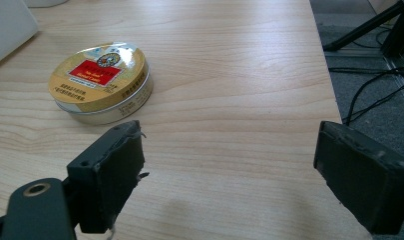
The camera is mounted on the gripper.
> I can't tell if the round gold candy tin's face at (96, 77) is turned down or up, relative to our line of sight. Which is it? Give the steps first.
Normal (right, down, forward): [-0.11, -0.62, -0.78]
Result: up
